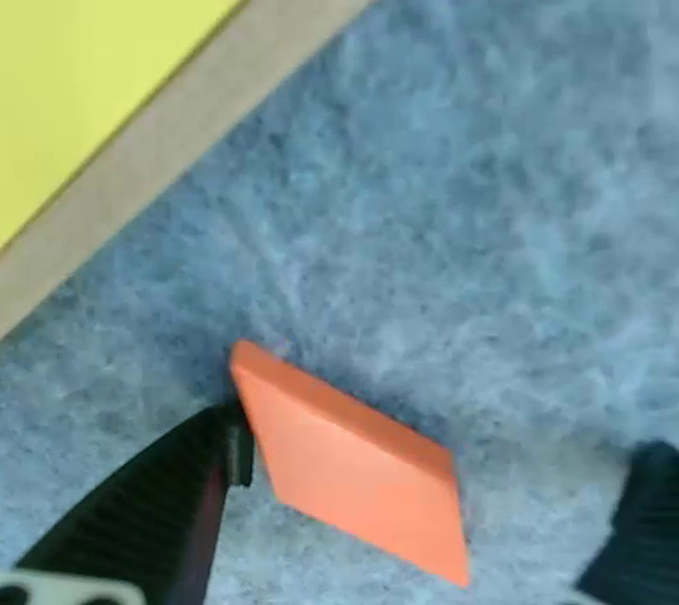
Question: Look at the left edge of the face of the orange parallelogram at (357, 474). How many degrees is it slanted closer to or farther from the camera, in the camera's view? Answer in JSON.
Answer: {"direction": "farther", "degrees": 5}

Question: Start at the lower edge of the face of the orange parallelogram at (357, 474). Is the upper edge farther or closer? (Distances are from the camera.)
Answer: closer

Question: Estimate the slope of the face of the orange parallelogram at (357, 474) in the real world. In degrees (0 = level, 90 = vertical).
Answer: 2°

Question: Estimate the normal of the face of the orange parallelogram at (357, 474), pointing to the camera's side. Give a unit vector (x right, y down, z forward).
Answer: (-0.08, 0.49, -0.87)

